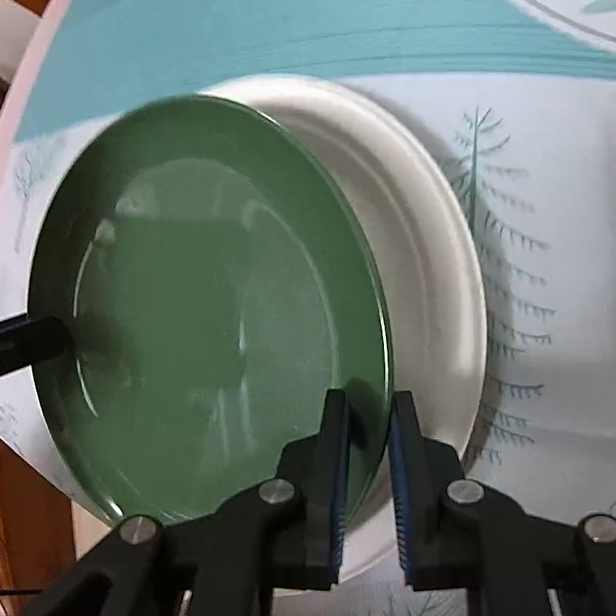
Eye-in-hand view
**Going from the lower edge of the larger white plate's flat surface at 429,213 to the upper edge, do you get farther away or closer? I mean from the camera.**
Farther away.

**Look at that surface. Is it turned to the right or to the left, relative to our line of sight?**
Left.

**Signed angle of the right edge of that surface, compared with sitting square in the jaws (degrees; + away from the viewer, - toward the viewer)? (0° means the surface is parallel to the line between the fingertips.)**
-21

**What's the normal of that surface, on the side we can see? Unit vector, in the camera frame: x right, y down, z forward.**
(-0.47, -0.08, -0.88)

